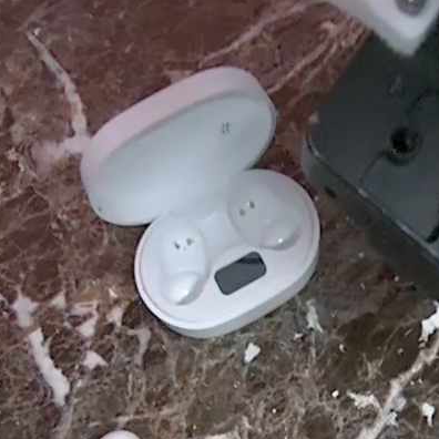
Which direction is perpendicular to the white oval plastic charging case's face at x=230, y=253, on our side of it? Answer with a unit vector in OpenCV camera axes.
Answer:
x=-0.17, y=-0.44, z=-0.88
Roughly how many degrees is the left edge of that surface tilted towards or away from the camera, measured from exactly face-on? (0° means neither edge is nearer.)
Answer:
10 degrees away.
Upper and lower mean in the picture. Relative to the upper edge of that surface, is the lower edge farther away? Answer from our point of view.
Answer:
No.
